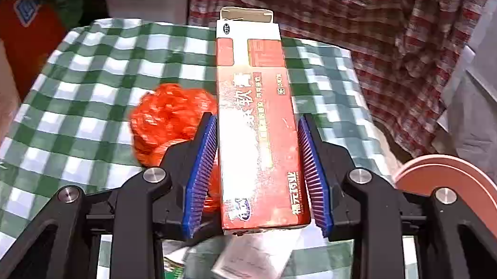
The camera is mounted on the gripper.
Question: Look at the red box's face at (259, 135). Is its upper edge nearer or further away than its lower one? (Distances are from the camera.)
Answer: further away

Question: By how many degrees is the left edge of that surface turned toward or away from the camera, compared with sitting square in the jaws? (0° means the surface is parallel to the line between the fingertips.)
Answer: 6 deg toward

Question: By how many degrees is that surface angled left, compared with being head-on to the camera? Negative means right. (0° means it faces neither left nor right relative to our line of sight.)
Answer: -7

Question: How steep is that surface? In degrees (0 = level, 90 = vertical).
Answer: 14 deg

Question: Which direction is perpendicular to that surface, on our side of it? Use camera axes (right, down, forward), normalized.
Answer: x=0.08, y=-0.36, z=-0.93

